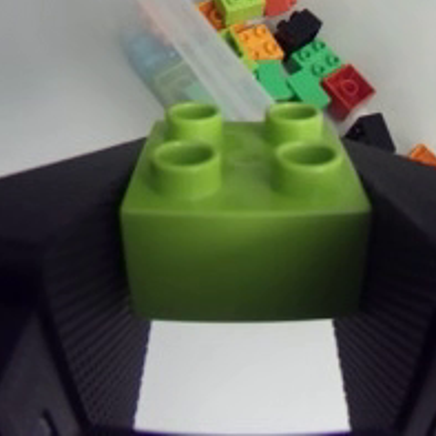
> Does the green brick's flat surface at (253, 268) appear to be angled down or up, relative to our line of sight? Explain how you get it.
Normal (right, down, forward): (0.01, 0.54, -0.84)
Result: Down
